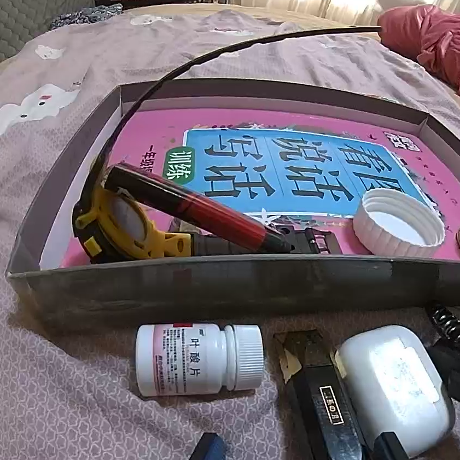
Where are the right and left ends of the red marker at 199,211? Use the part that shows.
288,256 and 110,171
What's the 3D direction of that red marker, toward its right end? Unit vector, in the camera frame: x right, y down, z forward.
x=0.88, y=0.45, z=0.17
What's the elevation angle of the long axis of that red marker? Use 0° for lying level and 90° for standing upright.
22°
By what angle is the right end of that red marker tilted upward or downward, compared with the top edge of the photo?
Down by 25°
